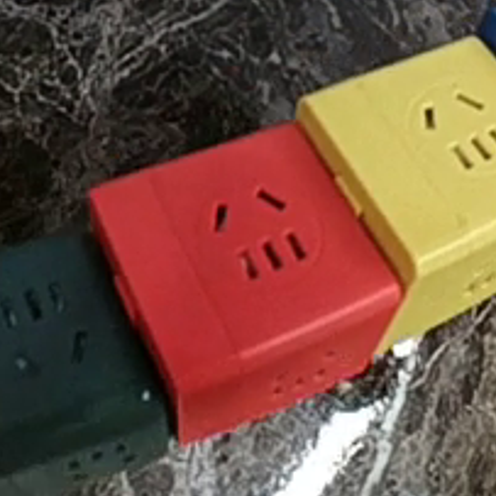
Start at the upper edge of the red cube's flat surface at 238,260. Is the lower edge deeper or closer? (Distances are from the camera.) Closer
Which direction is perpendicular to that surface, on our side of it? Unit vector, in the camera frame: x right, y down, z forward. x=0.12, y=-0.42, z=-0.90
